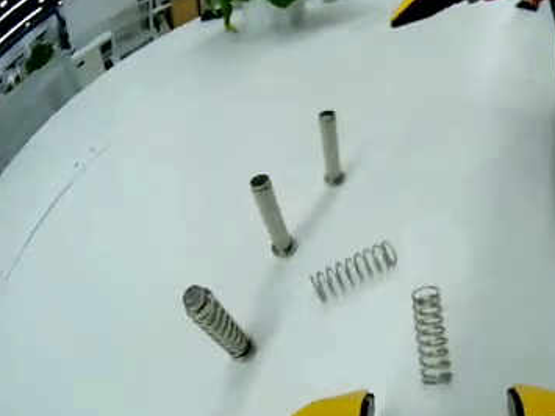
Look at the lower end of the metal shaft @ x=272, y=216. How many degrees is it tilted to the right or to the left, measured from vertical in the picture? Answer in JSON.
{"direction": "right", "degrees": 21}
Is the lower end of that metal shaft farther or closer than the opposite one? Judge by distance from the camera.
Farther
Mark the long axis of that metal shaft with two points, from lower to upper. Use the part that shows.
x=288, y=255 and x=257, y=175
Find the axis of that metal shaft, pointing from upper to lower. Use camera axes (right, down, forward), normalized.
x=0.26, y=0.69, z=0.67
